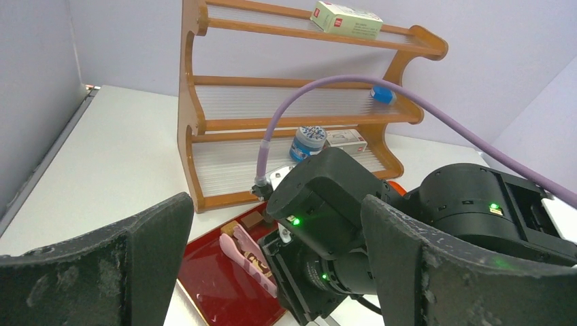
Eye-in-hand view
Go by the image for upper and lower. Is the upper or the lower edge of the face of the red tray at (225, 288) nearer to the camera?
the lower edge
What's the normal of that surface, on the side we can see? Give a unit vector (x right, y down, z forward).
x=0.27, y=-0.69, z=-0.67
